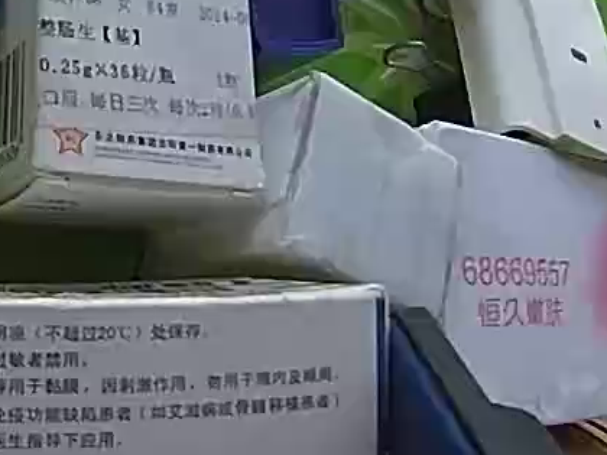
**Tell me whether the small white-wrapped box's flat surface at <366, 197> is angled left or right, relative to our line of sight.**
Right

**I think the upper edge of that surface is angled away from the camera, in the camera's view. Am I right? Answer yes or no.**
Yes

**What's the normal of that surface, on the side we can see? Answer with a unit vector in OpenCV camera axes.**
(0.63, -0.12, -0.77)

